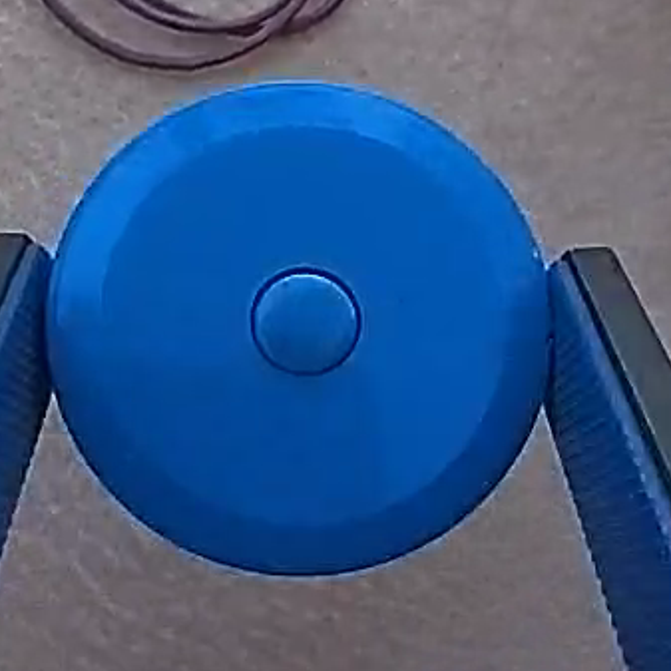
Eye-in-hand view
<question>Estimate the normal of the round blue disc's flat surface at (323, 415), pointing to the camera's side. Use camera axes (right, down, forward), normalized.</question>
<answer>x=0.09, y=-0.07, z=-0.99</answer>
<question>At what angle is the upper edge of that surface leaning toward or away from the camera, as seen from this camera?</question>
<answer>0 degrees</answer>
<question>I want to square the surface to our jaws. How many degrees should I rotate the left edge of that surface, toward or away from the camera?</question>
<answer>Turn it away from the camera by 3 degrees</answer>
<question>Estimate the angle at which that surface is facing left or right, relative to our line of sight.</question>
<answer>Right by 5 degrees</answer>
